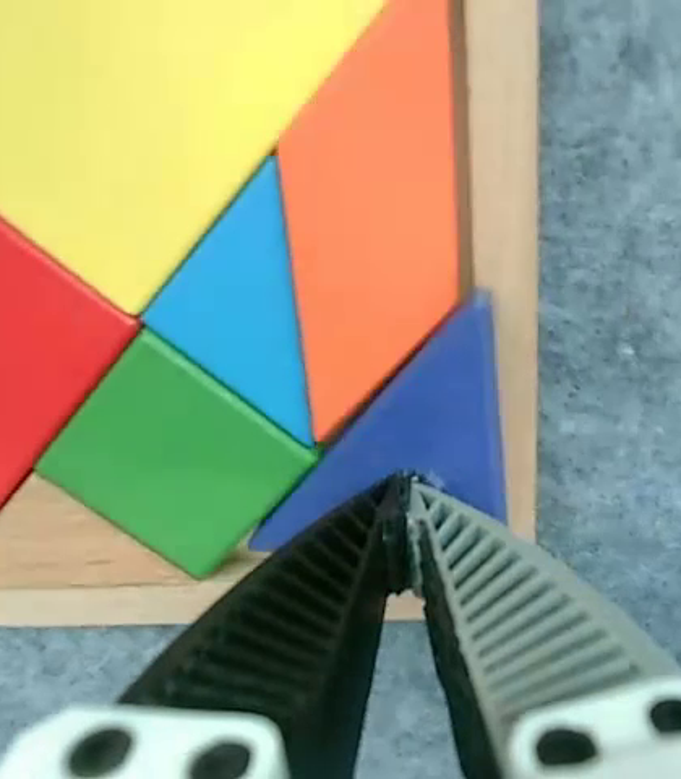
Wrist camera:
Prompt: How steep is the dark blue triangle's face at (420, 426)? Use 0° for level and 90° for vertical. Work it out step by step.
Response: Normal (right, down, forward): [-0.17, 0.43, -0.89]
Up: [-0.10, 0.44, -0.89]
Result: 4°.

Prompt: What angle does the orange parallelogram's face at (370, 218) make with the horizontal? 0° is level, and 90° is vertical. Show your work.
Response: Normal (right, down, forward): [-0.12, 0.41, -0.90]
Up: [-0.10, 0.44, -0.89]
Result: 2°.

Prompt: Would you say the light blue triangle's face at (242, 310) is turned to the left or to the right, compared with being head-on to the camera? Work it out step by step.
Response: Normal (right, down, forward): [-0.10, 0.42, -0.90]
Result: To the left.

